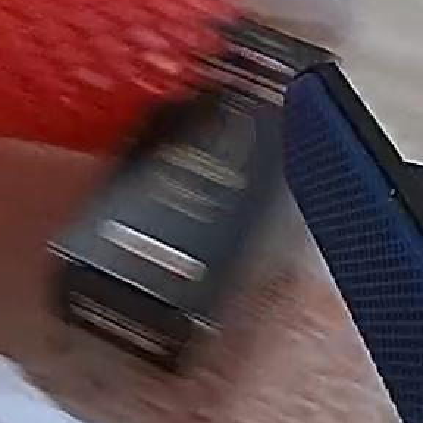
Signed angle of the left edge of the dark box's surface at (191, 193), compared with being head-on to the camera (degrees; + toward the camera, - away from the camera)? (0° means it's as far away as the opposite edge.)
9
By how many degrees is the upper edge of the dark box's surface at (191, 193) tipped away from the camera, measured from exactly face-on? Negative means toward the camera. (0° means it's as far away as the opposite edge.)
30
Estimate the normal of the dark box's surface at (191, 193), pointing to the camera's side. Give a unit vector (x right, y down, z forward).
(0.15, -0.48, -0.86)
